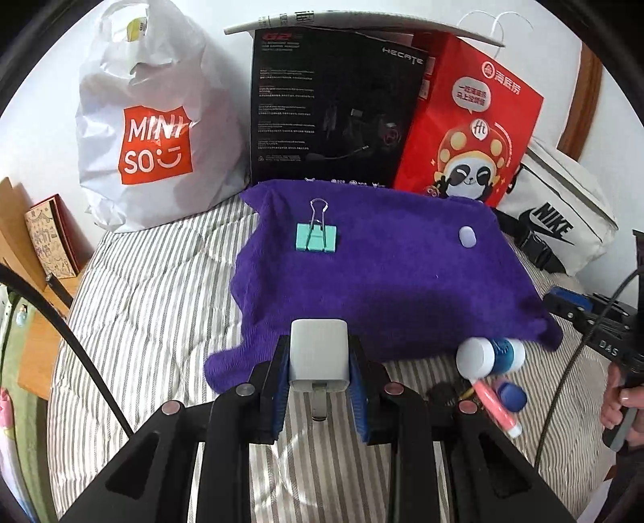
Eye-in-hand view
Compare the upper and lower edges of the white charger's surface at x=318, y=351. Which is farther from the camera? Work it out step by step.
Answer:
Normal (right, down, forward): [0.05, -0.56, -0.82]
Result: upper
